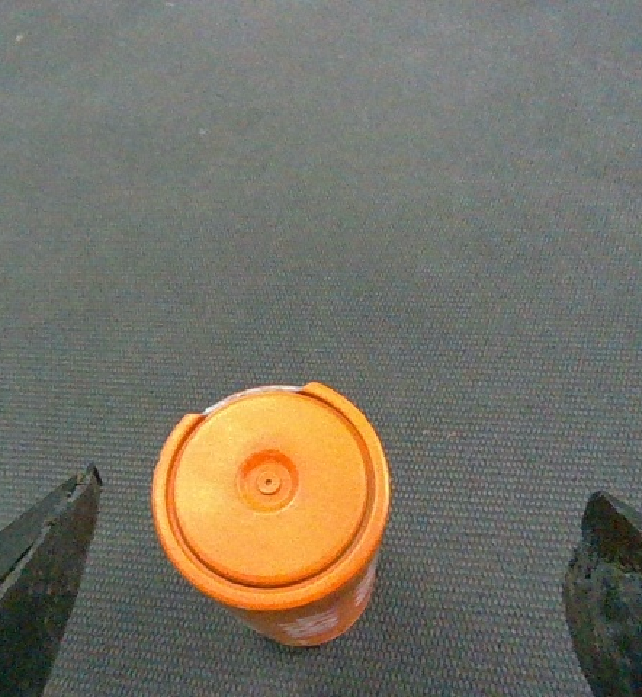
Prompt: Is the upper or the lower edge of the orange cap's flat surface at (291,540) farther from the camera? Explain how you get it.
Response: Normal (right, down, forward): x=-0.02, y=-0.53, z=-0.85
Result: upper

